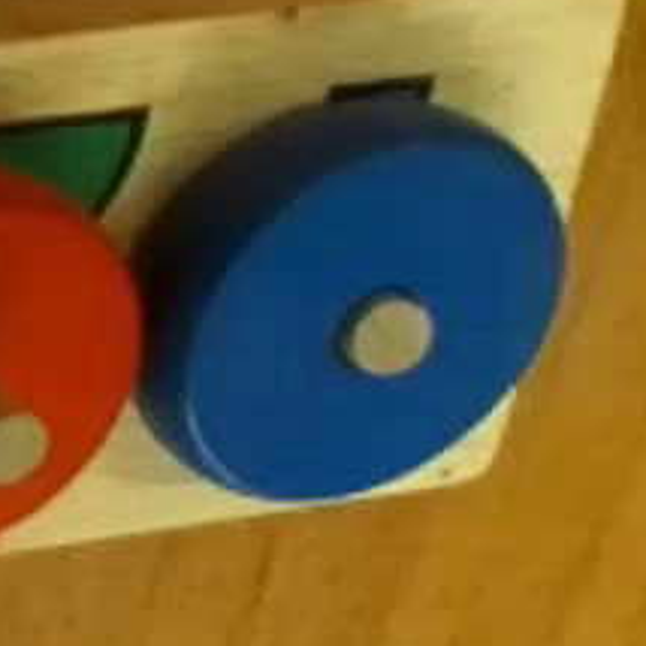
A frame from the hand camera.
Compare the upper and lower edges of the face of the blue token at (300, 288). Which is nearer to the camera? Upper.
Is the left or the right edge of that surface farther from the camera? Right.
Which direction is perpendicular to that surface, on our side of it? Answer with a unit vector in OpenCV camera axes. x=0.54, y=0.44, z=-0.72
